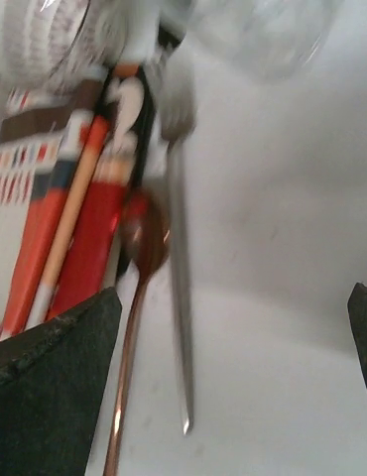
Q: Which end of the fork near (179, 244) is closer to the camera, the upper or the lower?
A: The lower end.
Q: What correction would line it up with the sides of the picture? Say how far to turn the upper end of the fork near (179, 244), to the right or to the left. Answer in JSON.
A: {"turn": "right", "degrees": 2}
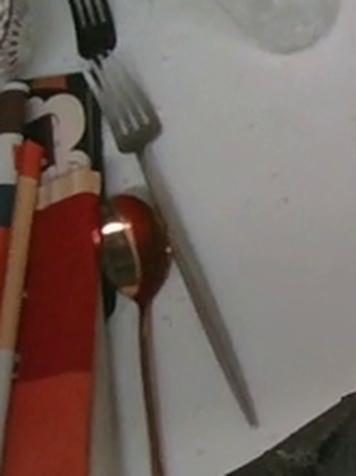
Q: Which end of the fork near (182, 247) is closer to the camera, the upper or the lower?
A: The lower end.
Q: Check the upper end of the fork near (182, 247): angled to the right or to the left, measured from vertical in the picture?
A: Left.
